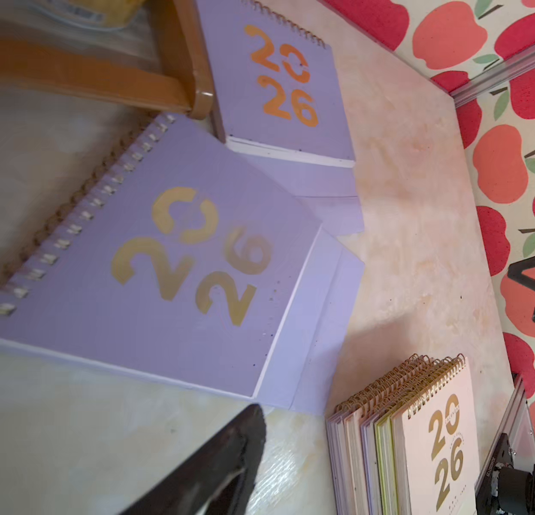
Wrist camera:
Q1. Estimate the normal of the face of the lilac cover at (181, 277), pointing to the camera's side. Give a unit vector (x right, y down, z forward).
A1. (0.44, -0.16, -0.88)

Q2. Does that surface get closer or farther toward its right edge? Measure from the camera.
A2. Farther.

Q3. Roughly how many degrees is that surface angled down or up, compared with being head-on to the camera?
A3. 7° up.

